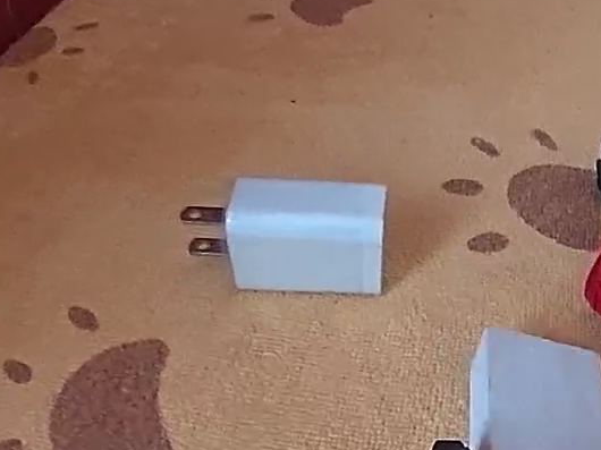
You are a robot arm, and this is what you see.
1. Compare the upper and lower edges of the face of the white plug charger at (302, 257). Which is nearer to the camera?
The upper edge
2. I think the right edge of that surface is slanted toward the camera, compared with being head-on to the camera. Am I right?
Yes
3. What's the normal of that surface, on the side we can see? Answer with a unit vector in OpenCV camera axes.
x=-0.13, y=0.68, z=-0.72
